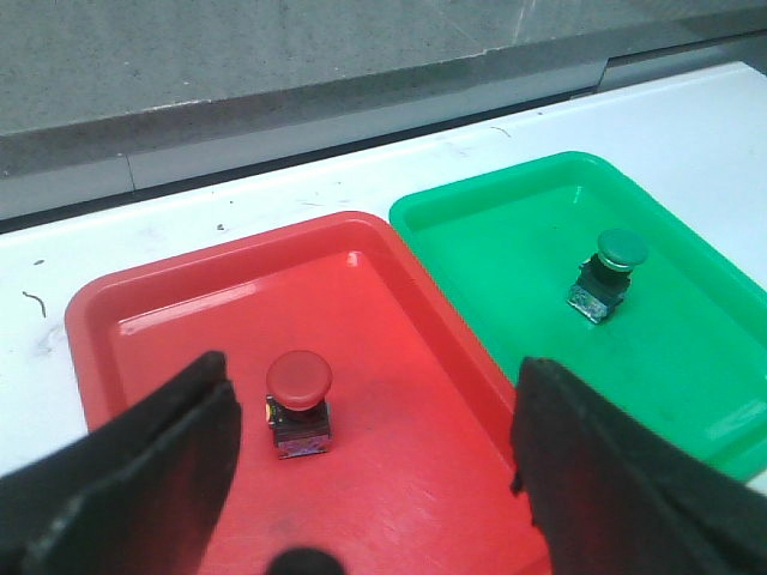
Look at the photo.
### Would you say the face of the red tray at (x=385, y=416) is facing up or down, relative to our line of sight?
up

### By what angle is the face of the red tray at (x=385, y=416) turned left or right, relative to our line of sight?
right by 6 degrees

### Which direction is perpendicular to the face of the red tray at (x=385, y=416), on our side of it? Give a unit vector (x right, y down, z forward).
[0.09, -0.67, -0.74]

